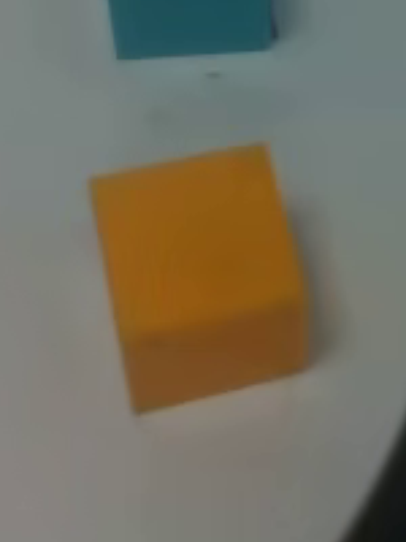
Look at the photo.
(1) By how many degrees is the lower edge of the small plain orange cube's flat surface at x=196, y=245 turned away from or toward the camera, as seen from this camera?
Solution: 28° toward the camera
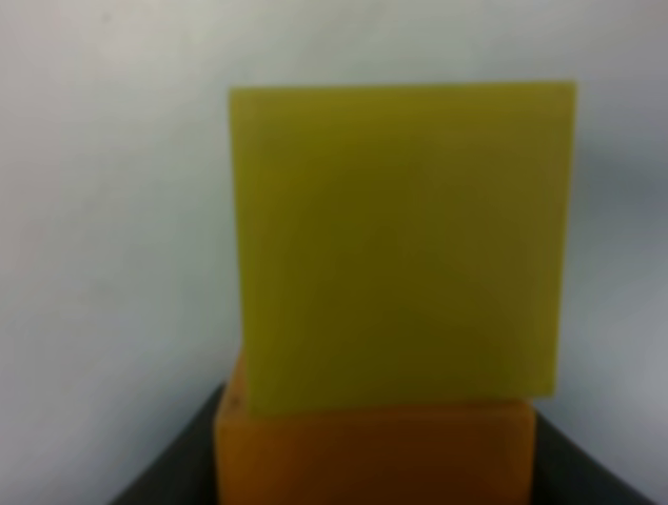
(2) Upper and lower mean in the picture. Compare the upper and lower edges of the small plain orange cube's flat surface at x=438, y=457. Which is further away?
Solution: The lower edge
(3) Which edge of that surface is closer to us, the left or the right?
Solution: The left edge
